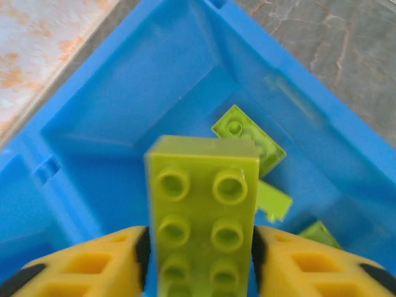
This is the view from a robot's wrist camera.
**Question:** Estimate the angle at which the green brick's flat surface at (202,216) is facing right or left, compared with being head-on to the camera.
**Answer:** 4 deg left.

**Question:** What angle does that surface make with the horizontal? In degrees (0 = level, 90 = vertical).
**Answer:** 23 deg.

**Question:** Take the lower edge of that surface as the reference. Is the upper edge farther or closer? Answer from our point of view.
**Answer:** Closer.

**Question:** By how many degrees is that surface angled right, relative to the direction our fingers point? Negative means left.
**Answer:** -4

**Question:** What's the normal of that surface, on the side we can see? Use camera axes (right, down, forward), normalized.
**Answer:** (-0.08, 0.27, -0.96)

